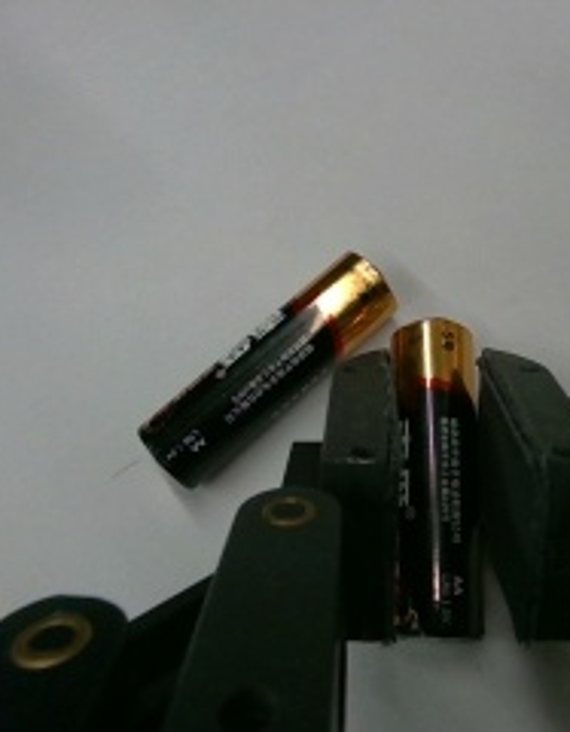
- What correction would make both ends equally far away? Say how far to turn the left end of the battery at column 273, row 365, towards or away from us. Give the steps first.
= Ends: left column 162, row 463; right column 379, row 272
Axis, right to left (right, down, forward): (-0.74, 0.66, -0.14)
Result: Turn it 8 deg away from us.
